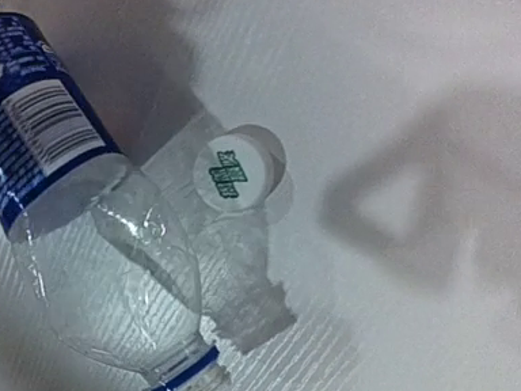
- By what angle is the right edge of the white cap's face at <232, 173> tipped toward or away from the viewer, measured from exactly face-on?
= toward by 19 deg
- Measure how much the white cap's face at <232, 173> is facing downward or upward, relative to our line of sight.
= down by 5 deg
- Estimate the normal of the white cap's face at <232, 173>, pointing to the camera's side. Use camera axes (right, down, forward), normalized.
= (-0.26, 0.13, -0.96)
